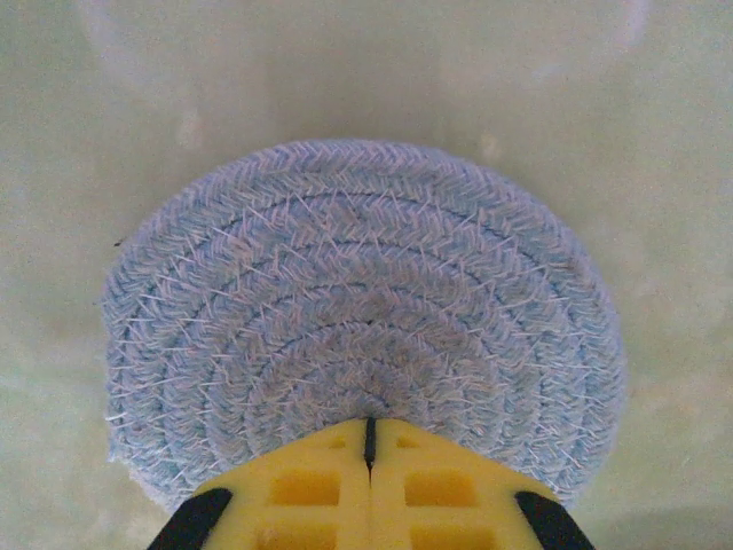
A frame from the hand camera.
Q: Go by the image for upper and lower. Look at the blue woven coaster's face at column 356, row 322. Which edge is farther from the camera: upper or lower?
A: lower
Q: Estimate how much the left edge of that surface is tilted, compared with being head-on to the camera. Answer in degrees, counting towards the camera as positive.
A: 0
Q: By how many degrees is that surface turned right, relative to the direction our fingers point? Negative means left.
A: 3
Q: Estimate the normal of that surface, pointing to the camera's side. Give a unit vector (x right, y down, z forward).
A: x=0.03, y=0.33, z=-0.94
